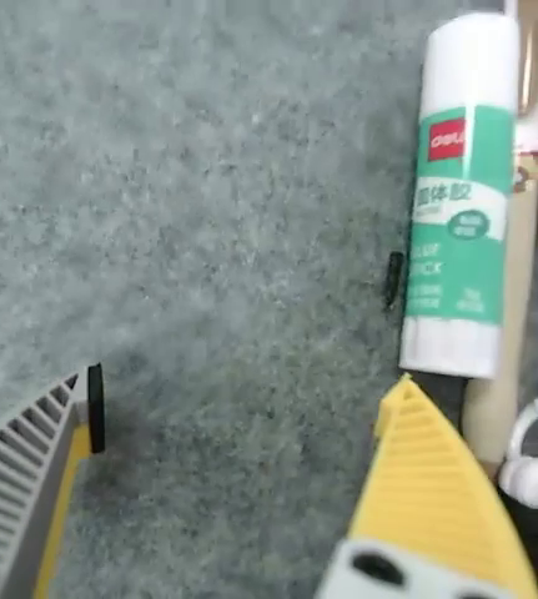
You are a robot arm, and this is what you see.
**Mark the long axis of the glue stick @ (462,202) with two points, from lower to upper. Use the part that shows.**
(449,375) and (474,13)

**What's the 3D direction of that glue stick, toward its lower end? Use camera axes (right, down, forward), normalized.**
(-0.09, 0.99, -0.07)

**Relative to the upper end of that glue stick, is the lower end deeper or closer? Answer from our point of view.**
closer

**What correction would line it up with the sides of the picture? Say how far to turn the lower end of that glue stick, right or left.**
turn it right by 4 degrees

